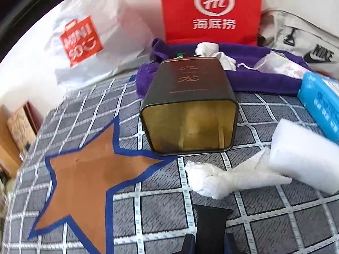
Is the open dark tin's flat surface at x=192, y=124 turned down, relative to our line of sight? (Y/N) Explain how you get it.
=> Normal (right, down, forward): (-0.06, 0.66, -0.75)
Result: Y
